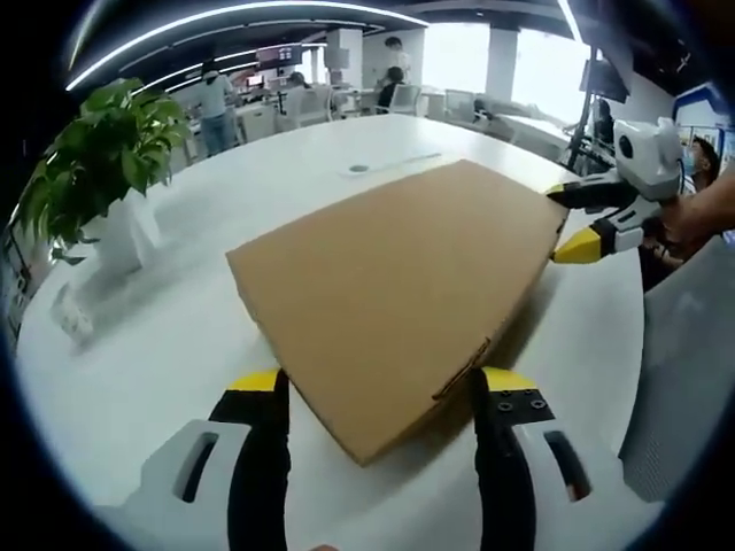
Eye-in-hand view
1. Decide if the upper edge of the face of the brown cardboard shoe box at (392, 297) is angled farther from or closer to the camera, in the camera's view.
Farther.
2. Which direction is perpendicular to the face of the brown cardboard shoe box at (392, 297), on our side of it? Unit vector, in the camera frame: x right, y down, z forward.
x=-0.02, y=-0.69, z=-0.73
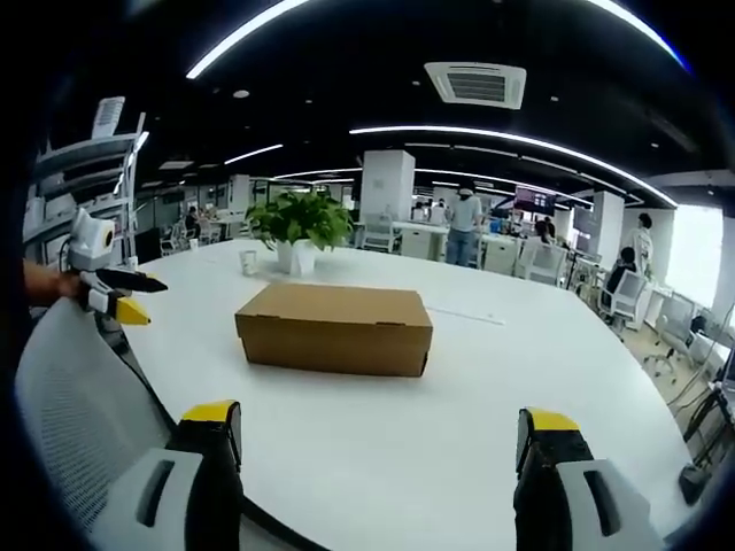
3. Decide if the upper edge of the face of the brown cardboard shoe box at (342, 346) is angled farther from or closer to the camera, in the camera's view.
Closer.
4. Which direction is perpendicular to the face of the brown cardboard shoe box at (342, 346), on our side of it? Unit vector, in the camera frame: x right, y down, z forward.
x=-0.04, y=0.30, z=-0.95
